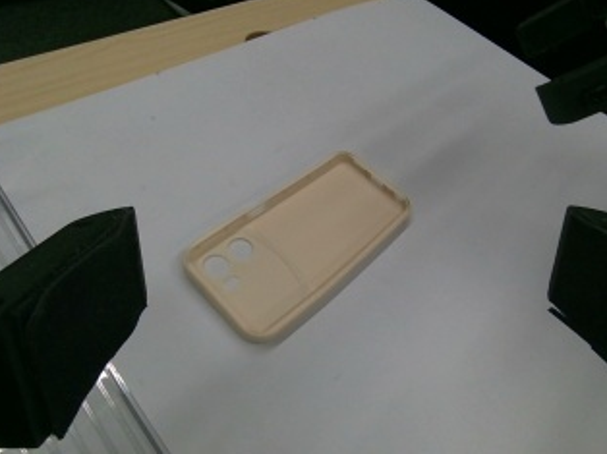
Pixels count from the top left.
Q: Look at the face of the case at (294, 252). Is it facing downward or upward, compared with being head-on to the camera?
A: up
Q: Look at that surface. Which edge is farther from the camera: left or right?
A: right
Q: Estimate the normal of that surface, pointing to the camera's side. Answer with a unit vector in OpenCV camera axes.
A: [0.17, -0.57, -0.80]
